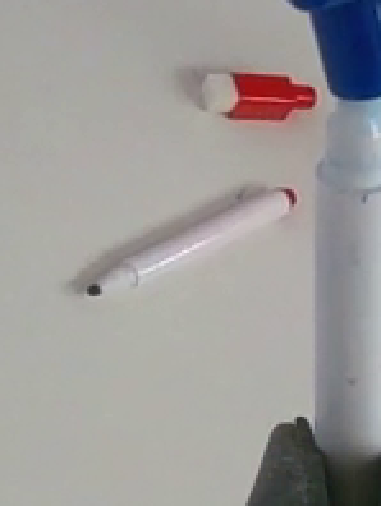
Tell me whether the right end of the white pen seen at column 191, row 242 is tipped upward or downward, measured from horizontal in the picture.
up
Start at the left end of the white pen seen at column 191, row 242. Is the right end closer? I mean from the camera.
no
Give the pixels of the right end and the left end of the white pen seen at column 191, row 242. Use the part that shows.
column 294, row 192 and column 86, row 293
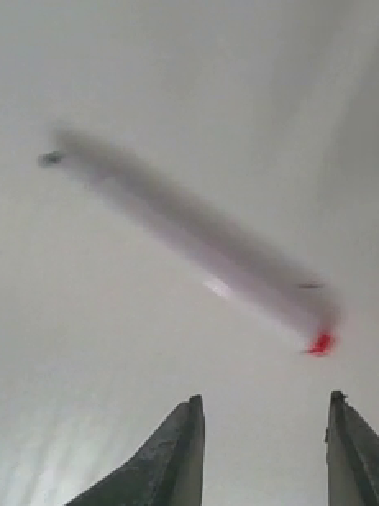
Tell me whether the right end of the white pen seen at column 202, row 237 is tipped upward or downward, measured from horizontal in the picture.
down
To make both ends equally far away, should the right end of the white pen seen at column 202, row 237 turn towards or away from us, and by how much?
0°
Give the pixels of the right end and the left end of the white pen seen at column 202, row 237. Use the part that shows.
column 340, row 334 and column 54, row 133
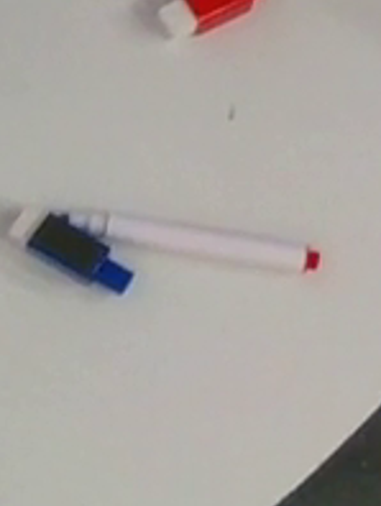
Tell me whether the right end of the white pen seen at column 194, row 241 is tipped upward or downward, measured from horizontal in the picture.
down
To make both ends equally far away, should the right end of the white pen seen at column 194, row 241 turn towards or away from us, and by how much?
turn it towards us by 3°
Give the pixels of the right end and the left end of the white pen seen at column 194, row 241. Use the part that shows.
column 320, row 262 and column 61, row 218
